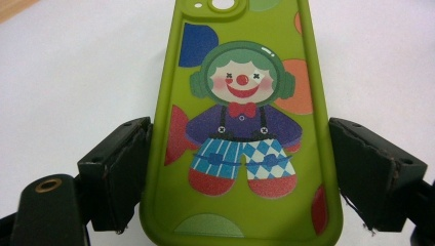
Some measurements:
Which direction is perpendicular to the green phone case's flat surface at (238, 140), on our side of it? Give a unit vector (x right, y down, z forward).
x=-0.01, y=-0.37, z=-0.93
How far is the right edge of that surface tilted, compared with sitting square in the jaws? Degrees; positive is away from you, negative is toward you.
0
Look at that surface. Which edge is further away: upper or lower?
upper
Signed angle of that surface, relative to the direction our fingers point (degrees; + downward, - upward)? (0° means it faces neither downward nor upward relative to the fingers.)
-39
